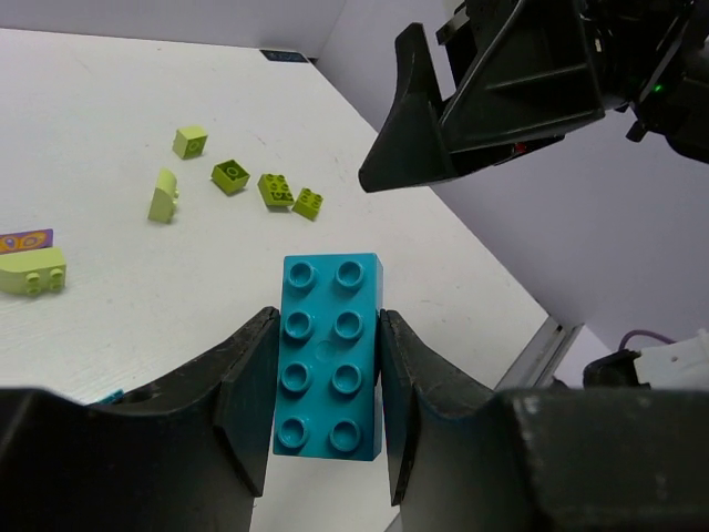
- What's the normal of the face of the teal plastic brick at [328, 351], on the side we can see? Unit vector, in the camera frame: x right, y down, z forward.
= x=-0.15, y=-0.33, z=-0.93
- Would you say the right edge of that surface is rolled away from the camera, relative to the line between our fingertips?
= nope
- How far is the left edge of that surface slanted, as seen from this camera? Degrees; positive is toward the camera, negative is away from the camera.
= -12
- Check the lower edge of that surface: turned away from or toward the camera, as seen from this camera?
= toward
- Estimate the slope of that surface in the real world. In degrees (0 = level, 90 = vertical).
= 44 deg
